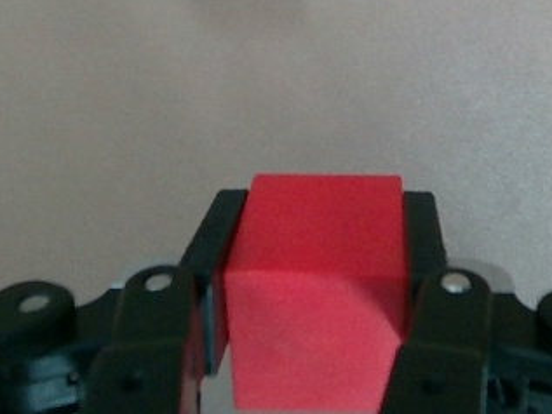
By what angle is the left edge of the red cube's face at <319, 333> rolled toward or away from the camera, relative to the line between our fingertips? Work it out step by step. Normal (right, down, forward): (-0.14, 0.55, -0.82)
Line between the fingertips: (0.99, 0.00, -0.14)
Result: 1° away from the camera.
